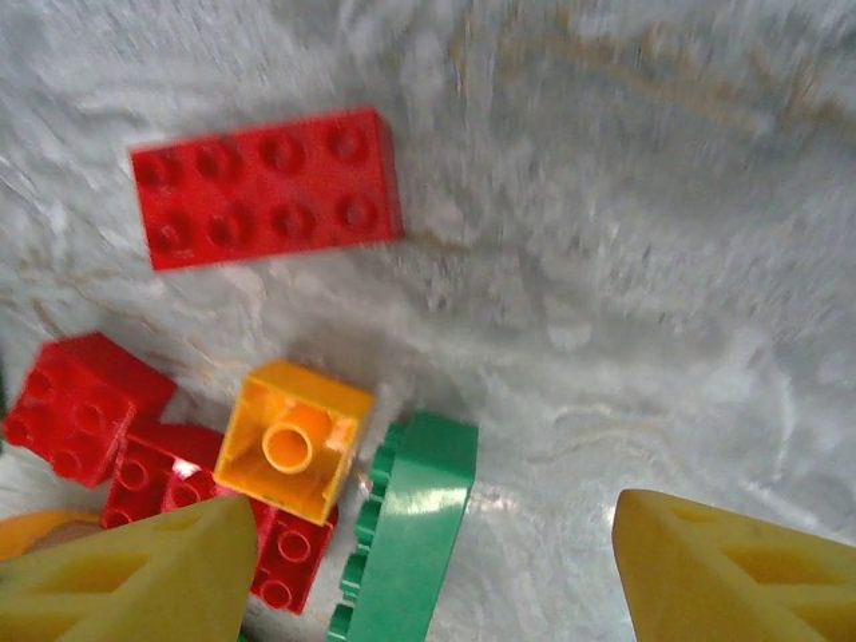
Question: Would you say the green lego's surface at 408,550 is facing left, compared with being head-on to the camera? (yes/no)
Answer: Yes.

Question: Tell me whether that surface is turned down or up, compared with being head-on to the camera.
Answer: Down.

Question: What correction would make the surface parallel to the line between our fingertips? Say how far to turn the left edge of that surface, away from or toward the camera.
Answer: Turn it toward the camera by 7°.

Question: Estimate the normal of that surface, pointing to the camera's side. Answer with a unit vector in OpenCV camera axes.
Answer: x=-0.13, y=0.19, z=-0.97

